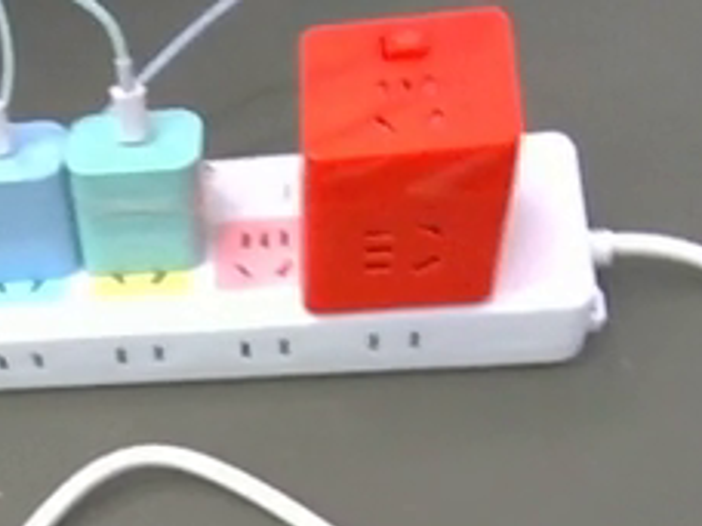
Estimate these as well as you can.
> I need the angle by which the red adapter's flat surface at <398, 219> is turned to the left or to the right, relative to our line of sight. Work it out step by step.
Normal (right, down, forward): [0.07, 0.67, -0.74]
Result: to the right by 7°
